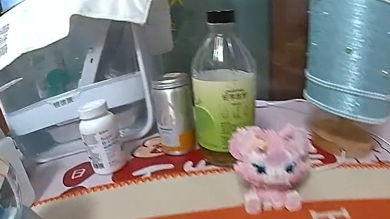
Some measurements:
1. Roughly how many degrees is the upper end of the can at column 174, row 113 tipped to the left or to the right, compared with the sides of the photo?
6° left
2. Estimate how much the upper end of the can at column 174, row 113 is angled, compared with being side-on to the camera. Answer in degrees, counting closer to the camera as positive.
18
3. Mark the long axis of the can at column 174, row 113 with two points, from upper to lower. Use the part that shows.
column 170, row 72 and column 179, row 154
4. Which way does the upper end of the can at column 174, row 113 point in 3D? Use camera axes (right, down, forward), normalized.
x=-0.07, y=-0.95, z=-0.29
